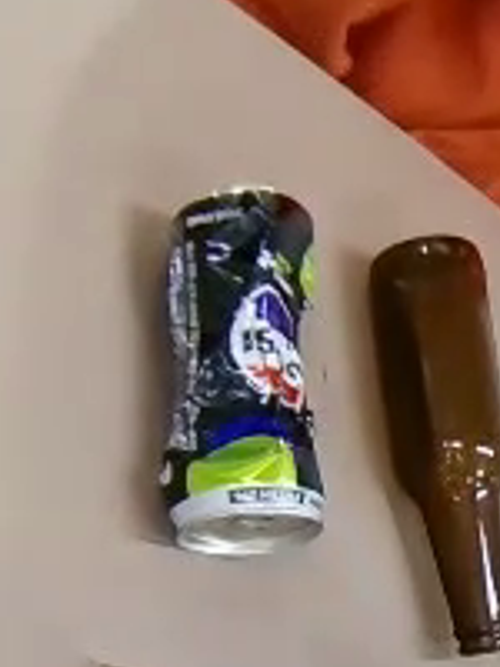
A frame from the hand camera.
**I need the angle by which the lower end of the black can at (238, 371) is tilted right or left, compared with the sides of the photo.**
right by 2°

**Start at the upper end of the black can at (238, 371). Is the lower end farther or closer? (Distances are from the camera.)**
closer

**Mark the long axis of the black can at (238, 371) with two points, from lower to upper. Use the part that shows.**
(248, 554) and (236, 188)

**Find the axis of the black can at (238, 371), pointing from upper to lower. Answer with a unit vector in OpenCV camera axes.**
[0.05, 0.92, -0.39]

